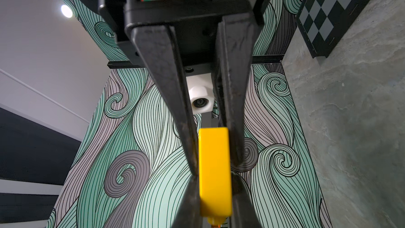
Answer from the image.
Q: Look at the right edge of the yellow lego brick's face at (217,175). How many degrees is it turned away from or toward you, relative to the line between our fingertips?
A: away from me by 1 deg
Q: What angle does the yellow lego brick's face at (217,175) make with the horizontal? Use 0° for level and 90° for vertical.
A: 87 deg
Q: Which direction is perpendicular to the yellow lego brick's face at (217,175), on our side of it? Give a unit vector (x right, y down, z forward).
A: [-0.06, -0.17, -0.98]
